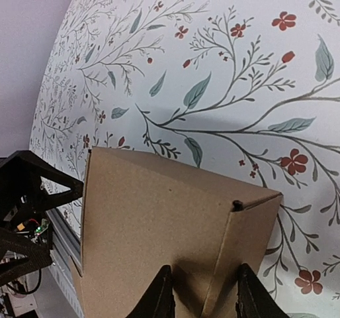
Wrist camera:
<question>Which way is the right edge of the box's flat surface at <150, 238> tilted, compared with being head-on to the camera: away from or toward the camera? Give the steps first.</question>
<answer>Normal (right, down, forward): (-0.67, -0.06, -0.74)
Result: Toward</answer>
